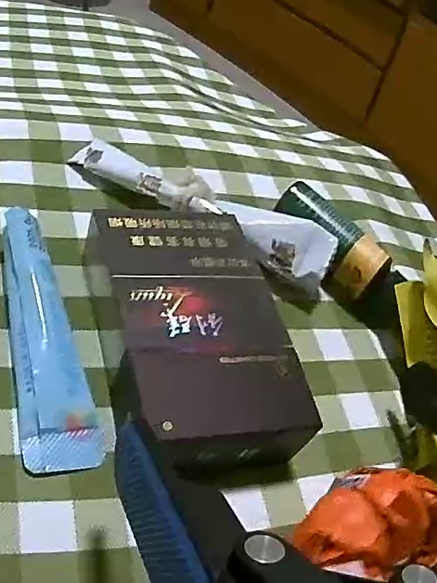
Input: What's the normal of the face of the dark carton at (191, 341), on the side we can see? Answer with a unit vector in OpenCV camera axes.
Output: x=0.35, y=-0.65, z=-0.67
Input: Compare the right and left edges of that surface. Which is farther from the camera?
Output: the right edge
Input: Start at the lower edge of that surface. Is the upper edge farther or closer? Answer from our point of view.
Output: farther
